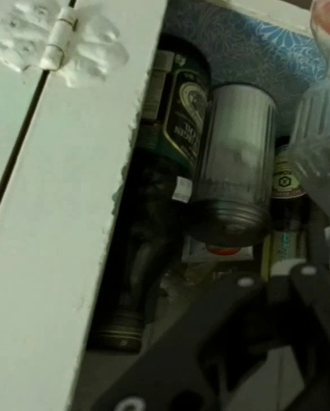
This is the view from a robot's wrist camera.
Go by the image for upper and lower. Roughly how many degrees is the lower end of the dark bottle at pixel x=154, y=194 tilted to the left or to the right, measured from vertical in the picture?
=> 15° to the left
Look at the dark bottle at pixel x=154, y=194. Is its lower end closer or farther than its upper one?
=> Closer
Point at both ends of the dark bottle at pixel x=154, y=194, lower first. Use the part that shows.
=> x=113, y=351 and x=194, y=44
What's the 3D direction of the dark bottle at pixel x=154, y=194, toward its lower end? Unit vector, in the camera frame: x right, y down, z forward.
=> [-0.22, 0.93, -0.28]
